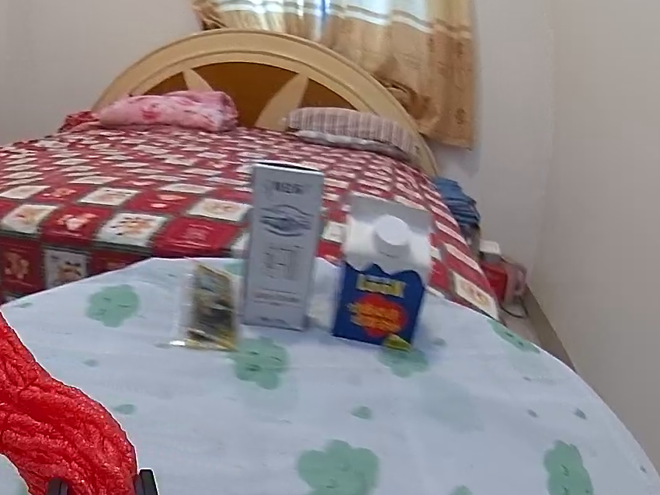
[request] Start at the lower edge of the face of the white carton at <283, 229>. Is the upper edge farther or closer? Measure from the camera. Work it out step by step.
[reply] Normal (right, down, forward): [0.14, 0.31, -0.94]
Result: Closer.
